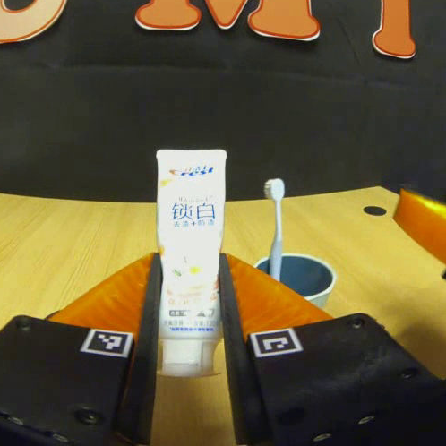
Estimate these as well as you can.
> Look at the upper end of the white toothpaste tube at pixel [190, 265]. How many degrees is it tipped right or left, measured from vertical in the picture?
0°
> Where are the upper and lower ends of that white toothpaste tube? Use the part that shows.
[190, 149] and [190, 376]
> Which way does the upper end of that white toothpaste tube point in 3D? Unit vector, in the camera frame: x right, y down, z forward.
x=-0.04, y=-0.98, z=0.20
